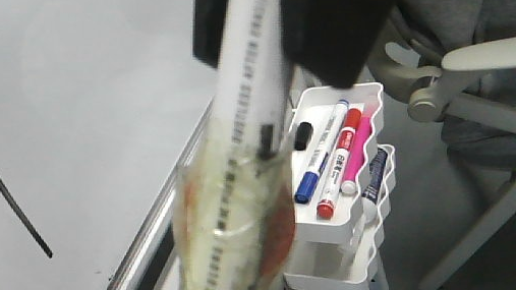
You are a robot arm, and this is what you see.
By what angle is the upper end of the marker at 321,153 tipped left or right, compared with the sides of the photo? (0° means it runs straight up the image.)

Right by 23 degrees

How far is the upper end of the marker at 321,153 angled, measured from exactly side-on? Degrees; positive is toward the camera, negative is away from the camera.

-46

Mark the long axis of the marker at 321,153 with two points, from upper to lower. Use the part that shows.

344,99 and 300,204

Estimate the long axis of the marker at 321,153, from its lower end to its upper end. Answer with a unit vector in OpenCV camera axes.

(0.34, -0.65, 0.68)

